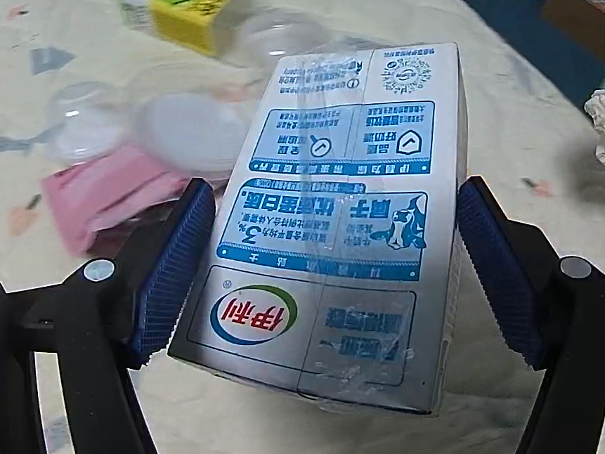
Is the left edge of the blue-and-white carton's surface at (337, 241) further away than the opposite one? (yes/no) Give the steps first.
Normal (right, down, forward): [-0.27, -0.42, -0.87]
Result: Yes
